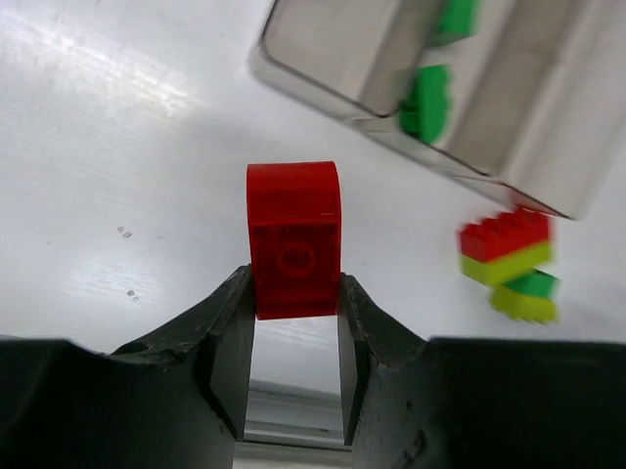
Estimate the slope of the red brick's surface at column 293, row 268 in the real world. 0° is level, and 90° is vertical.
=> 13°
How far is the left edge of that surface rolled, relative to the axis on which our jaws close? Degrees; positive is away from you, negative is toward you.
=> -8
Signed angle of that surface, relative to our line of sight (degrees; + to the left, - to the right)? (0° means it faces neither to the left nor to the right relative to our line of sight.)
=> -6
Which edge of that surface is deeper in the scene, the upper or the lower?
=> lower
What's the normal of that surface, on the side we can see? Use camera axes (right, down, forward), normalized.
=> (0.13, 0.41, -0.90)
